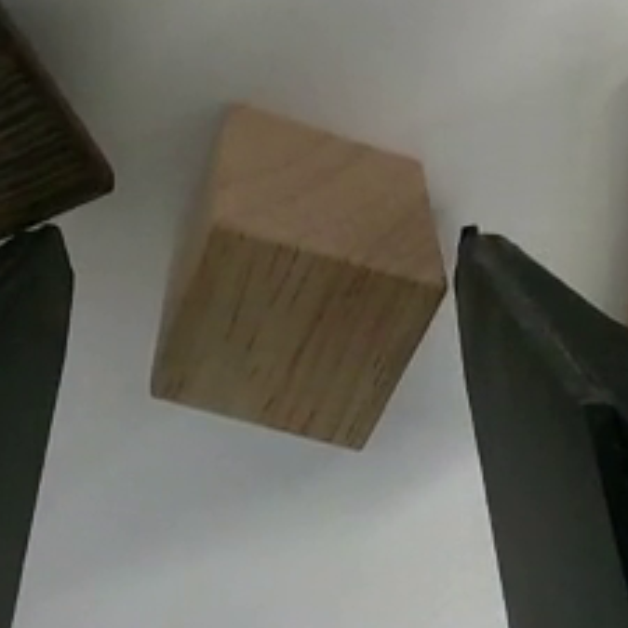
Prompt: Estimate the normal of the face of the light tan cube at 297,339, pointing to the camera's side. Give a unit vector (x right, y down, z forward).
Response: (0.01, 0.60, -0.80)

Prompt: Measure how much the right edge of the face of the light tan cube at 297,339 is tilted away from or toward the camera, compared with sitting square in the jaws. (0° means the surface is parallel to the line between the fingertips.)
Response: 0°

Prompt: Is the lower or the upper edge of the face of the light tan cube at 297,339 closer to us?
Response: the upper edge

